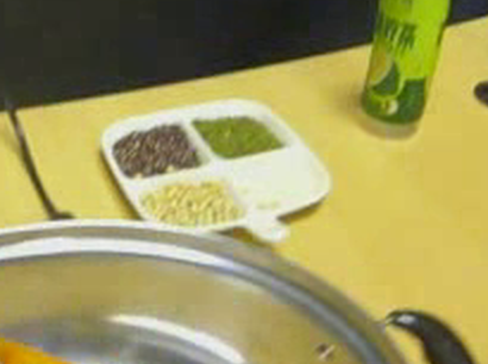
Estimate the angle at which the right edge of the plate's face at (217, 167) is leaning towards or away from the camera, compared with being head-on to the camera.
8° away from the camera.
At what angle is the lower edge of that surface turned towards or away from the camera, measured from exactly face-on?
51° towards the camera.
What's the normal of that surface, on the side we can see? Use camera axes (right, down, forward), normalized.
(0.11, -0.76, -0.64)
